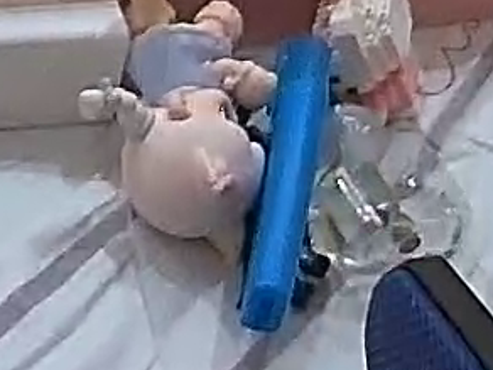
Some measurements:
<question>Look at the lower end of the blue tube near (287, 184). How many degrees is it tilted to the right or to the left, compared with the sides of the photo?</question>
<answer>10° left</answer>
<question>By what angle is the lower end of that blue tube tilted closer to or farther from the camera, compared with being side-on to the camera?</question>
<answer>42° closer</answer>
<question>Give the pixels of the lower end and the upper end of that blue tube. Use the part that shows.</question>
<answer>(259, 331) and (310, 35)</answer>
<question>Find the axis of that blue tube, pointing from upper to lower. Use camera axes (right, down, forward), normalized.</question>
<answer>(-0.15, 0.75, -0.65)</answer>
